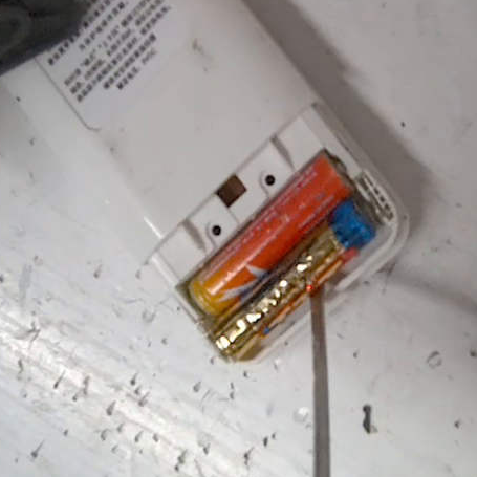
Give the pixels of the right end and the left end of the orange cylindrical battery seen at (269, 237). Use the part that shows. (340, 167) and (197, 307)
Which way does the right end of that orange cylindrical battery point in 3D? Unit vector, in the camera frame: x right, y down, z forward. x=0.72, y=-0.67, z=-0.19
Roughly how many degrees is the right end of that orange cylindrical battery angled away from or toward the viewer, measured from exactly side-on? Toward by 9°
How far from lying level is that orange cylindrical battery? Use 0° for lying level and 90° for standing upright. 2°
